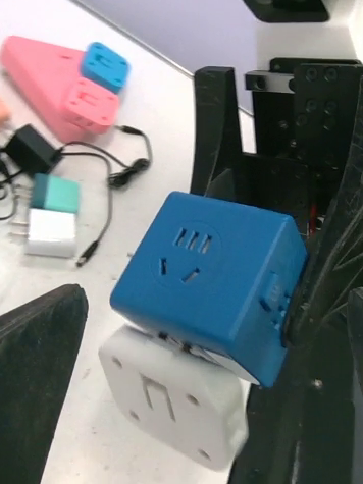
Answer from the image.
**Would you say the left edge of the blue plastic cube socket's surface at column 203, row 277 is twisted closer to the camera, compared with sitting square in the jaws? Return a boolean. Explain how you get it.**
Normal (right, down, forward): [-0.42, -0.50, -0.76]
Line between the fingertips: [0.99, 0.01, -0.12]
Result: False

